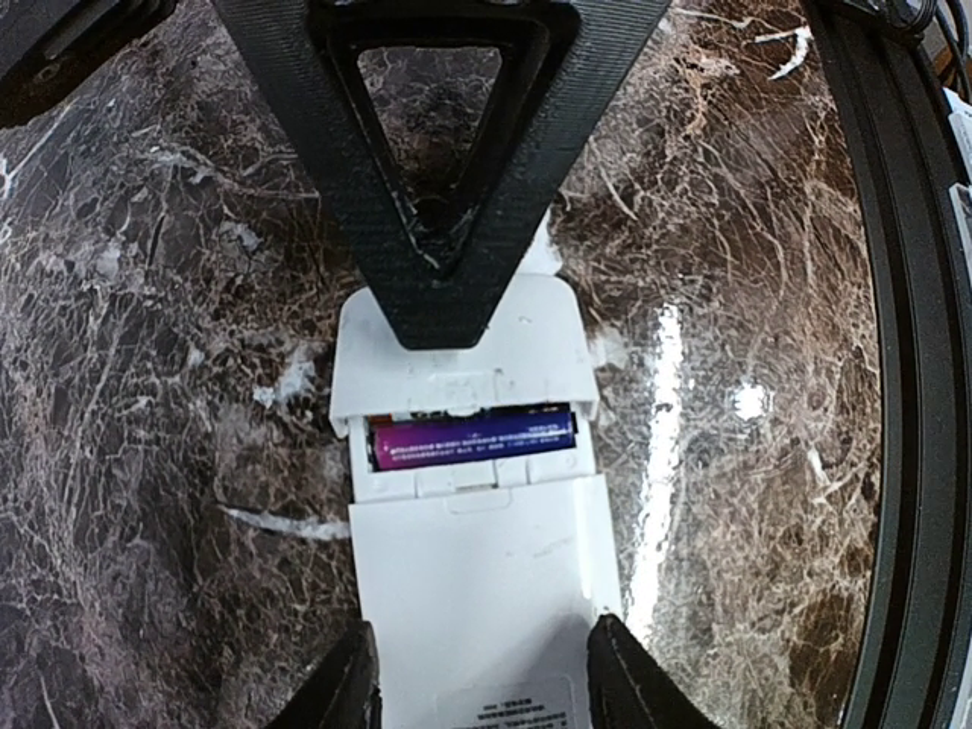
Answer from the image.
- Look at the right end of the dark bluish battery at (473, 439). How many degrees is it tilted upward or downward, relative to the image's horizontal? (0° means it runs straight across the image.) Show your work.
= Ends: right (574, 427); left (372, 449)
Result: Upward by 6°
